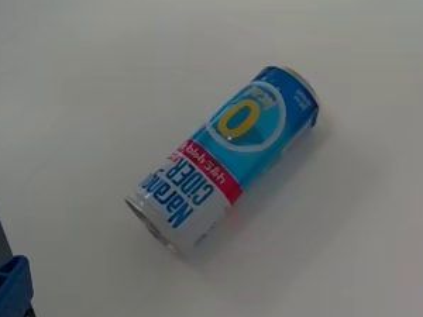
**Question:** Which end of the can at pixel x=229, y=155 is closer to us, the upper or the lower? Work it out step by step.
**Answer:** Ends: lower x=155, y=235; upper x=301, y=77
Axis, upper to lower (right, down, forward): x=-0.66, y=0.70, z=-0.25
Result: lower

